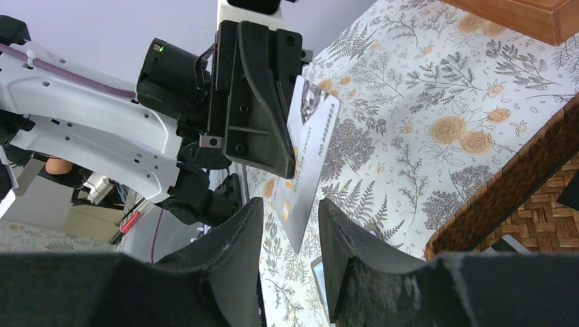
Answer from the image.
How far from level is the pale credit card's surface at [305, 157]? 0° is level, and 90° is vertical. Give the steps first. Normal (right, down, forward): [-0.92, -0.05, -0.38]
Up: [-0.65, -0.47, -0.60]
Result: 32°
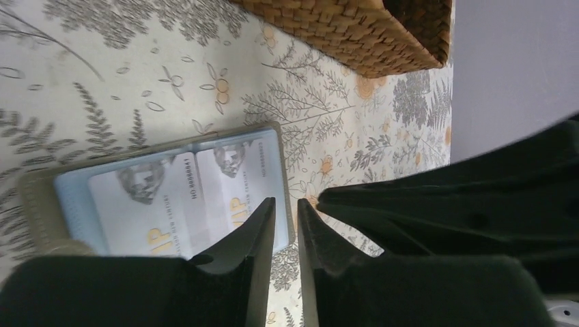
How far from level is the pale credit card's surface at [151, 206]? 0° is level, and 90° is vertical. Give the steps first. Normal (right, down, forward): [0.65, 0.14, -0.75]
Up: [0.74, 0.09, -0.67]
Result: 7°
